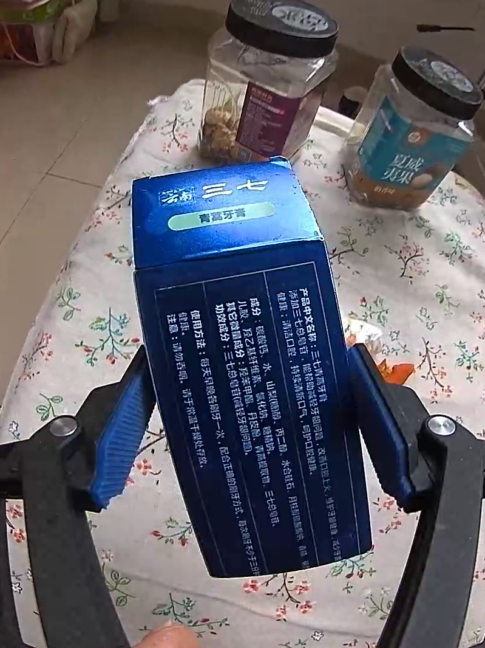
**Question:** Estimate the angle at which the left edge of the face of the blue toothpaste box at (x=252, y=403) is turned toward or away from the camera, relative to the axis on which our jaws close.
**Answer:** 3 degrees toward.

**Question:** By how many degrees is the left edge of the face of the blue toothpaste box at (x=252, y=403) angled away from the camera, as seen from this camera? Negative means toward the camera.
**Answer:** -4

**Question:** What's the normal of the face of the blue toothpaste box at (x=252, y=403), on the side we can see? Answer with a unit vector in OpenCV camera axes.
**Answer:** (0.05, 0.03, -1.00)

